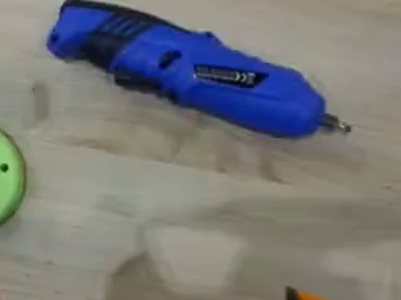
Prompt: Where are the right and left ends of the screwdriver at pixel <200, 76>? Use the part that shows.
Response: <348, 129> and <50, 23>

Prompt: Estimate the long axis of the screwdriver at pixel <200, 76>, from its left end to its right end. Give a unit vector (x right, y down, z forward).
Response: x=0.93, y=0.35, z=-0.07

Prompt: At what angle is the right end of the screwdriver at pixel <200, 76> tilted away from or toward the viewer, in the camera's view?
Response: 7 deg toward the viewer

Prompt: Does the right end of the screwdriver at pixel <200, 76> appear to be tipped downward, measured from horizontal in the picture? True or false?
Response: true

